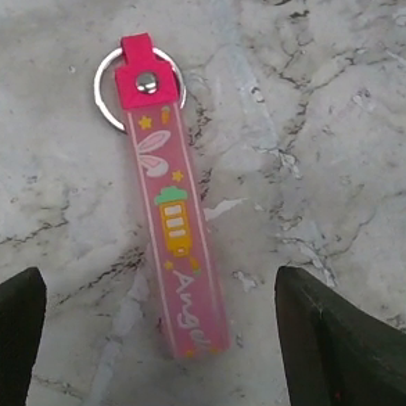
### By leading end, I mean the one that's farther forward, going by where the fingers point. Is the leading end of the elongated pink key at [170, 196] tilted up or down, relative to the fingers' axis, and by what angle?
30° up.

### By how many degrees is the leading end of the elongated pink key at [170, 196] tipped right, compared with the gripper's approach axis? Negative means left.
-14

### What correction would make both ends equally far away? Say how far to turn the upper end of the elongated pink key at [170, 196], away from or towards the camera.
Turn it 13° towards the camera.

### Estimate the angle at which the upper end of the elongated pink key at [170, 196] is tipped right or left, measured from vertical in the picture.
12° left.

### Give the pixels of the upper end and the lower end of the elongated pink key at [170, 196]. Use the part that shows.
[135, 35] and [205, 354]

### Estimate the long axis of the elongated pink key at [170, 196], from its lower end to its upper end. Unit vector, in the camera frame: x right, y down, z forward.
(-0.22, -0.96, 0.18)

